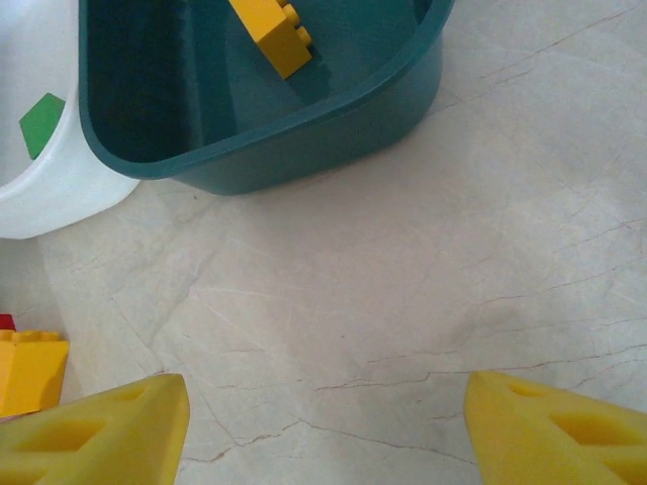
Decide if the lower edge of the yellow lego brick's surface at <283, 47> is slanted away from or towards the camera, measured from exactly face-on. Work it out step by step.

Normal (right, down, forward): x=0.46, y=0.82, z=-0.35
Result: Away

